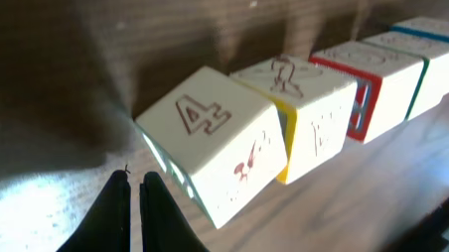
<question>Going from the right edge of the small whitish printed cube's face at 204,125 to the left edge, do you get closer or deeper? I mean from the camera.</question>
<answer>deeper</answer>
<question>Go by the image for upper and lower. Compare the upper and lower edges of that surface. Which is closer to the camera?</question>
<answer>the lower edge</answer>
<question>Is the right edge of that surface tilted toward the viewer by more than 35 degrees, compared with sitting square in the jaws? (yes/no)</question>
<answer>no</answer>
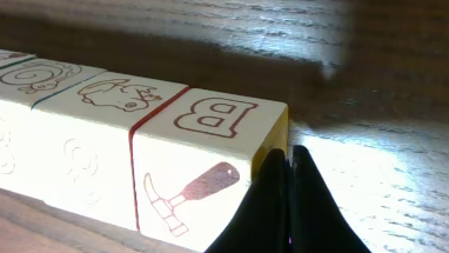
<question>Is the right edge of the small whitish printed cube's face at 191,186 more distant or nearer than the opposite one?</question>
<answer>nearer</answer>
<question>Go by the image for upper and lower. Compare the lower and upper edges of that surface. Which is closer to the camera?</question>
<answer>the upper edge</answer>
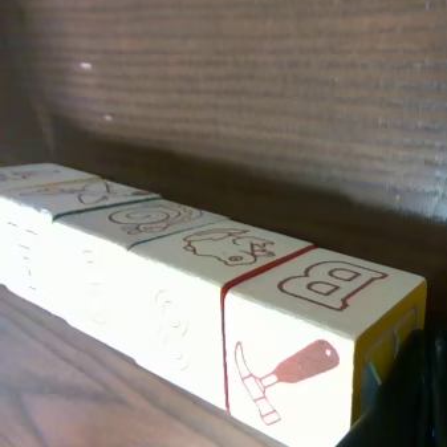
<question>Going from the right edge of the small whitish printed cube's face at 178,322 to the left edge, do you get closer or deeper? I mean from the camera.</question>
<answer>deeper</answer>
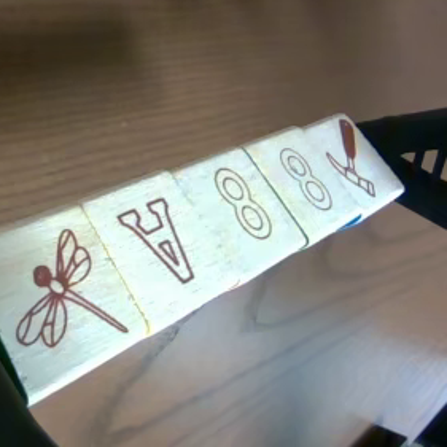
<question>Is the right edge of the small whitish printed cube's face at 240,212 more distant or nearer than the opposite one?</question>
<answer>more distant</answer>
